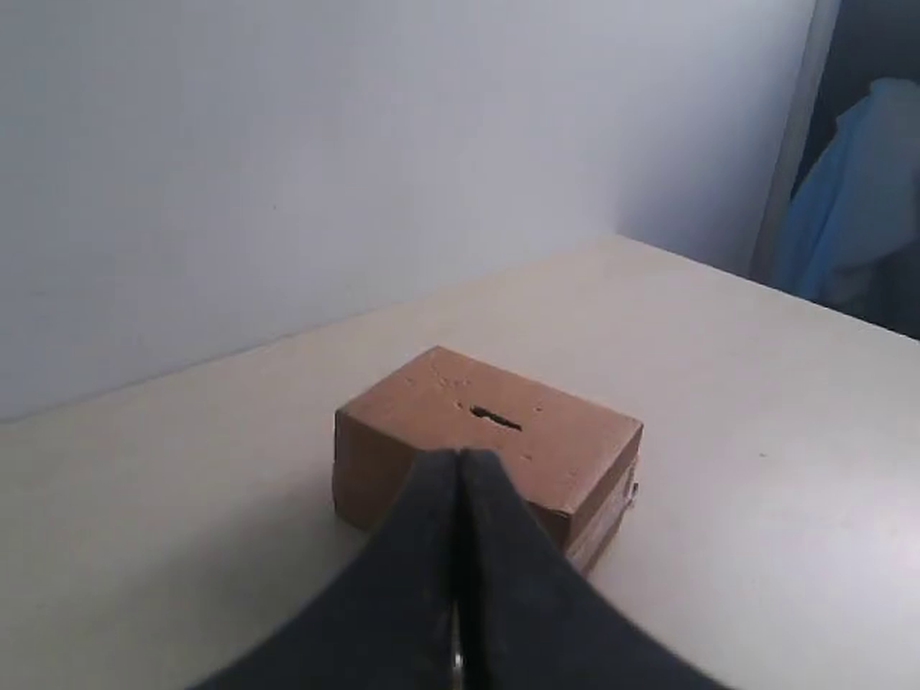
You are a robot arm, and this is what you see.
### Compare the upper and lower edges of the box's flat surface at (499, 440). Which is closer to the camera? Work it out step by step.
Normal (right, down, forward): [0.04, -0.88, -0.48]
Result: the lower edge

